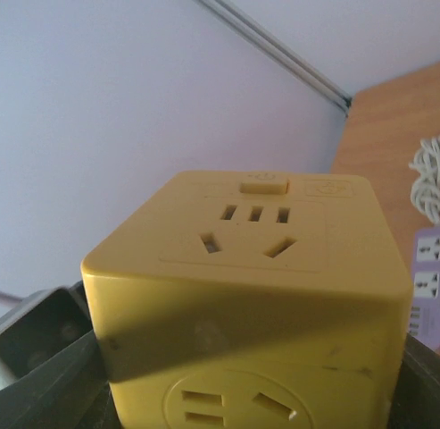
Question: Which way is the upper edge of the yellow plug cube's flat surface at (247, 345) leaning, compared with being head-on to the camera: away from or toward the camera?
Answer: Toward the camera.

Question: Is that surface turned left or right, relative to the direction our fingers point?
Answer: Left.

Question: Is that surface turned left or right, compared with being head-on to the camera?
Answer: Left.

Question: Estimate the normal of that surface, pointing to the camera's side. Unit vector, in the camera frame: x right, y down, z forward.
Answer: x=-0.23, y=0.40, z=-0.89

